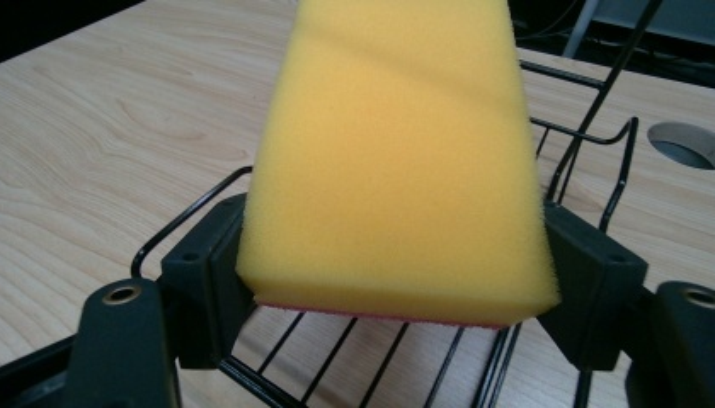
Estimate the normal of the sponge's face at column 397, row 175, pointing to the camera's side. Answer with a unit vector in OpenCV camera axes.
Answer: (0.02, -0.41, -0.91)
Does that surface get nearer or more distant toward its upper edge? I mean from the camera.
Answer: more distant
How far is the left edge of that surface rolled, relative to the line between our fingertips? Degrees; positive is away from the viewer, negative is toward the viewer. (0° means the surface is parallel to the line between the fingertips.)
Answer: 0
